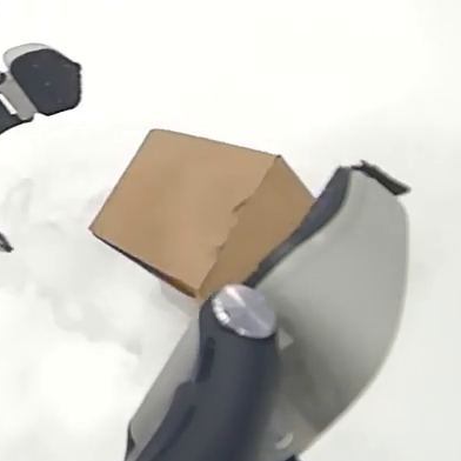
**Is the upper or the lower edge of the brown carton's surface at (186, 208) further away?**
upper

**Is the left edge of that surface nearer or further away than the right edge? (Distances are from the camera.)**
further away

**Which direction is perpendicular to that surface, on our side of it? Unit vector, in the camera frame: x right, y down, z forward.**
x=-0.39, y=-0.33, z=-0.86

